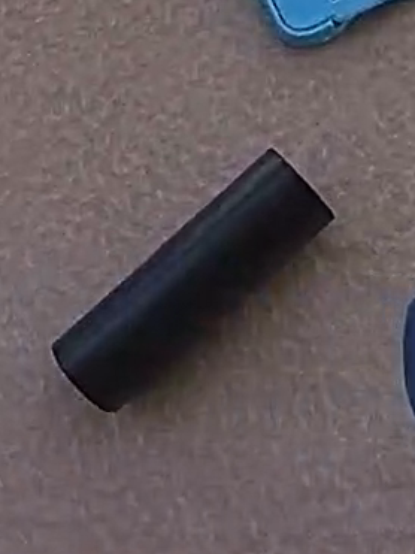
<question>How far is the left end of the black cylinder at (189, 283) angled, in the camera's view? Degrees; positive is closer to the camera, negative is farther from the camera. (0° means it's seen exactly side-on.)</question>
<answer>-6</answer>
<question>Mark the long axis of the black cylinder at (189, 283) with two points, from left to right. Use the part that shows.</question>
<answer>(74, 388) and (300, 174)</answer>
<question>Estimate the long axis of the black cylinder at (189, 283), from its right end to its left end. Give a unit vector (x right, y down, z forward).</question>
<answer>(-0.72, 0.69, 0.09)</answer>
